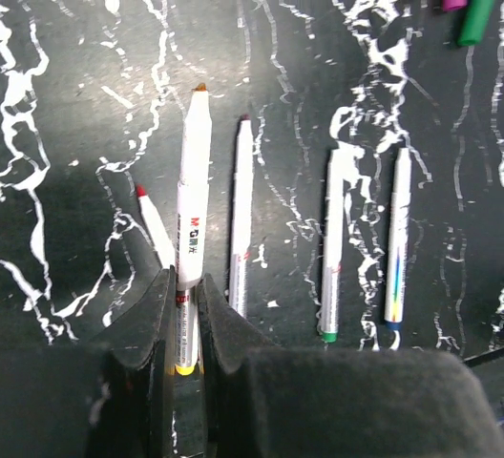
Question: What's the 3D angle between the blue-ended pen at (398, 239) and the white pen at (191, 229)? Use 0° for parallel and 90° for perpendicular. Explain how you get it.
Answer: Ends: upper (403, 148); lower (393, 330)
Axis, lower to upper (right, down, forward): [-0.03, -0.98, -0.20]
Other ends: upper (200, 84); lower (182, 374)
Other axis, lower to upper: [0.14, -0.84, -0.52]
Result: 22°

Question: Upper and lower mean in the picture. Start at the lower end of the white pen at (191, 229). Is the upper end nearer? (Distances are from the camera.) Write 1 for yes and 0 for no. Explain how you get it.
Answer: Ends: upper (200, 84); lower (182, 374)
Axis, lower to upper (right, down, forward): [0.14, -0.84, -0.52]
Result: 1

